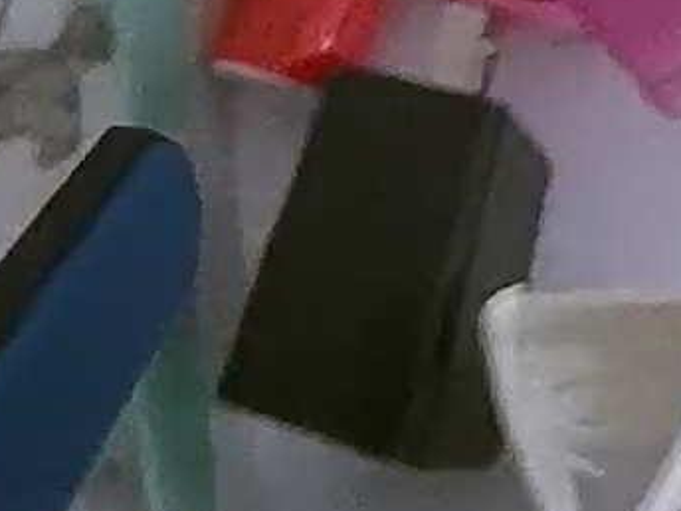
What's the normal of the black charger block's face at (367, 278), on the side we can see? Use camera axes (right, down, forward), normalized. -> [-0.35, -0.20, -0.92]
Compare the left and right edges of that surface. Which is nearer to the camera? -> Right
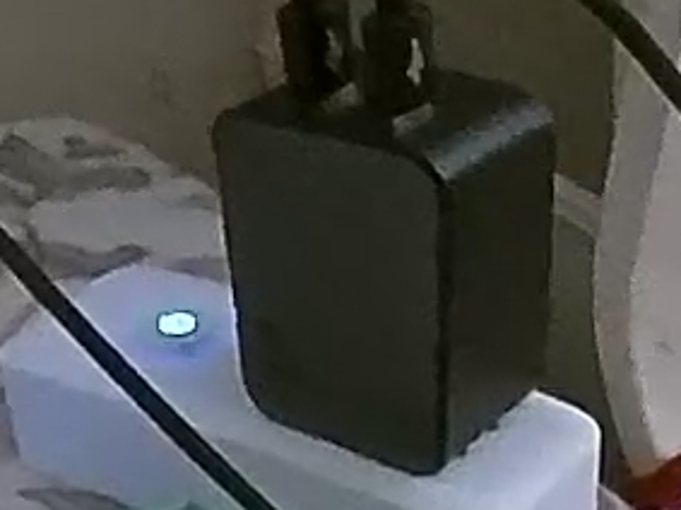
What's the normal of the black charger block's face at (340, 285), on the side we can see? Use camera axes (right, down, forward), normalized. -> [-0.52, 0.42, -0.74]
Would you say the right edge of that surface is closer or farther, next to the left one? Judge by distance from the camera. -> Closer
